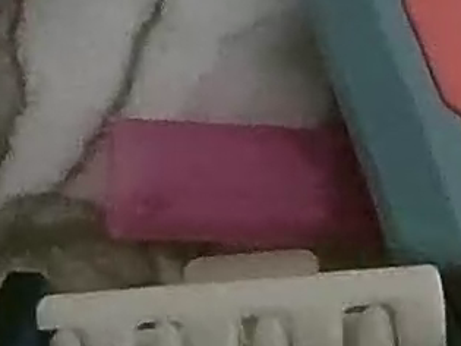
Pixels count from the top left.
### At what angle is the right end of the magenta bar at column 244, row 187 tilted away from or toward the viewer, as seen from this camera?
away from the viewer by 12°

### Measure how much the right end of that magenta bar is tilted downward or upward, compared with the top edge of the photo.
downward by 4°

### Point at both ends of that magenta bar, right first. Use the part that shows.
column 385, row 195 and column 103, row 177

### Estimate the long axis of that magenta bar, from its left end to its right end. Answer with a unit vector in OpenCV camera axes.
[0.98, 0.07, 0.19]

